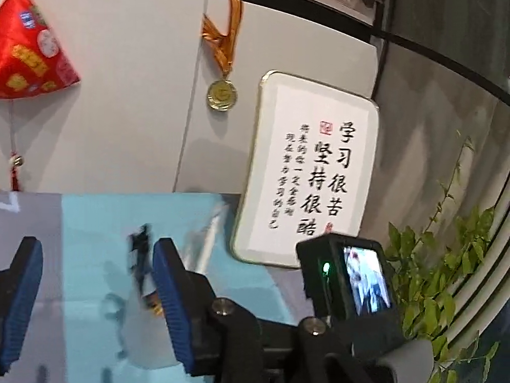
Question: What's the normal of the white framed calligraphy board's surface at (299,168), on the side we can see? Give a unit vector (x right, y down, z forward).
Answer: x=0.28, y=0.15, z=-0.95

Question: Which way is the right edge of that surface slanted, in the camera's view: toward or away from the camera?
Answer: away from the camera

